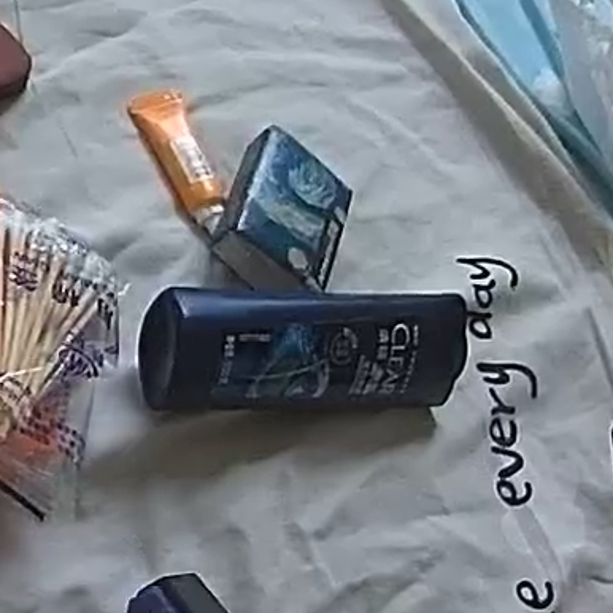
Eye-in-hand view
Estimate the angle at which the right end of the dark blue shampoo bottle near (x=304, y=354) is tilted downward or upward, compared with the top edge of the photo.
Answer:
1 degree down
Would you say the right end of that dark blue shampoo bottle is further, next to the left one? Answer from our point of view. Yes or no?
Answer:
yes
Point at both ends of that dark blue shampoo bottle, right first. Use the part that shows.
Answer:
(x=471, y=357) and (x=135, y=350)
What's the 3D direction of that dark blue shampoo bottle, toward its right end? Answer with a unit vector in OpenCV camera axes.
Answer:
(0.84, 0.04, 0.55)
